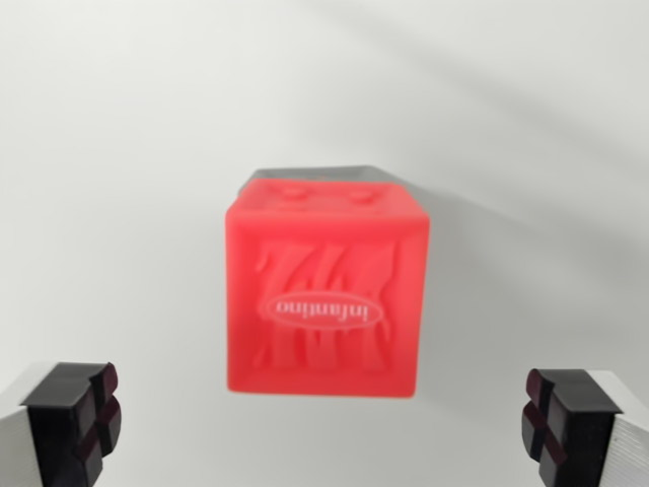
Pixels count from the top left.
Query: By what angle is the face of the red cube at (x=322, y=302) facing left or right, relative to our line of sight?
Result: 1° left
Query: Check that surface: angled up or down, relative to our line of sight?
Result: down
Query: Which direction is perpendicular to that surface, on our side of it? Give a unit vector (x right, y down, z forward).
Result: (-0.02, 0.18, -0.98)
